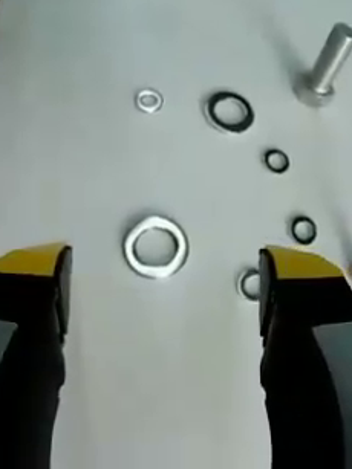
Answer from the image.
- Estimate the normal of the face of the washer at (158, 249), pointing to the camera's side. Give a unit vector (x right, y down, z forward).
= x=0.09, y=-0.27, z=-0.96
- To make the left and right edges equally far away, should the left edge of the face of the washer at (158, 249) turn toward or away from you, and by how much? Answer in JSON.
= {"turn": "away", "degrees": 3}
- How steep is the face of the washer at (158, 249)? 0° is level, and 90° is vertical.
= 0°.
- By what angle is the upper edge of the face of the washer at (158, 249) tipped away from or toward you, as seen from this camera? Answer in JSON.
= {"direction": "away", "degrees": 13}
